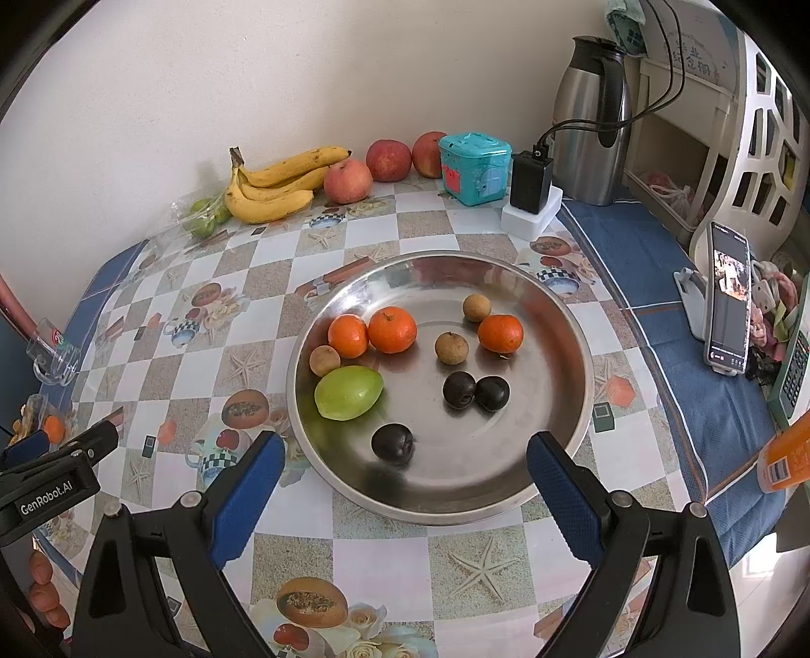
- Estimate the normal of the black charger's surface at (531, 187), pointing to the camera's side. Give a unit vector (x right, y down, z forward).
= [-0.58, 0.70, -0.42]
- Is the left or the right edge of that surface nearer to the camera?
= Right.
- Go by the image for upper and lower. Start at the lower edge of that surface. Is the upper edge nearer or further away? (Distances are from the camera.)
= Nearer.
